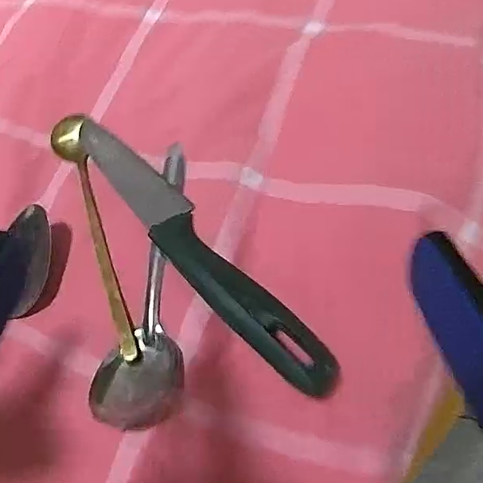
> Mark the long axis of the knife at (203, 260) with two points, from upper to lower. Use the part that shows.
(83, 120) and (330, 391)
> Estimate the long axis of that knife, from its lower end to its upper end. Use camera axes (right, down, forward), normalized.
[-0.62, -0.61, 0.49]
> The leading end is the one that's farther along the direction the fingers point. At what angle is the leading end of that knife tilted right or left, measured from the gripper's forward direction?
37° left.
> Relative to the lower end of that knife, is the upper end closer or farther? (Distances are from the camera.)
Farther.
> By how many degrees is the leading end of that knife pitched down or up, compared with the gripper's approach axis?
18° up.
